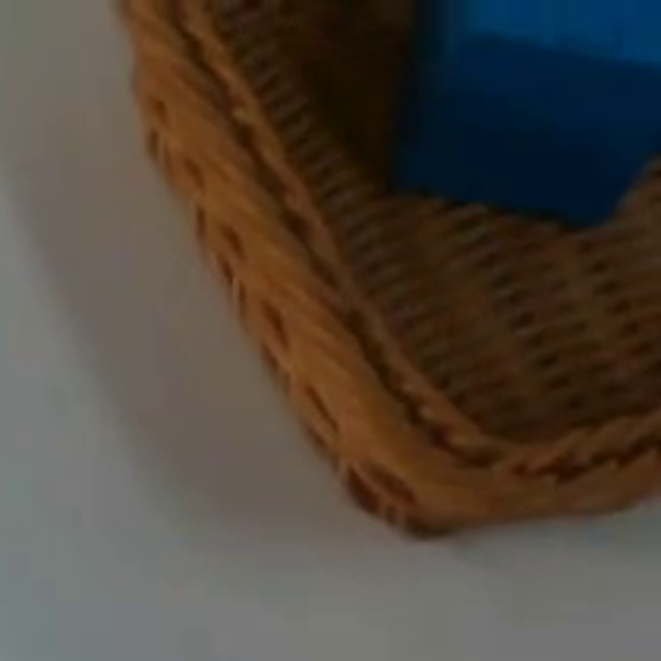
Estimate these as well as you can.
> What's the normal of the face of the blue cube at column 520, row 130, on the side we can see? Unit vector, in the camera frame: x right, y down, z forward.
[-0.11, 0.80, -0.59]
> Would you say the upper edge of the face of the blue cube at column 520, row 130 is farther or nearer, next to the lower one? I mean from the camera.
Nearer.
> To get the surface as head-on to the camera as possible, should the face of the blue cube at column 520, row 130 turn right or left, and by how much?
Turn it right by 5 degrees.
